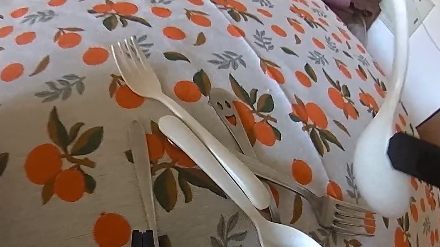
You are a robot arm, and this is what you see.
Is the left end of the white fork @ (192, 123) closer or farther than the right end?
farther
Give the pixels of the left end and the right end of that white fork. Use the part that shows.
(109, 48) and (268, 206)
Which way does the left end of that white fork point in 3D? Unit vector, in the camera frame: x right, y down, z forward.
(-0.70, -0.67, 0.27)
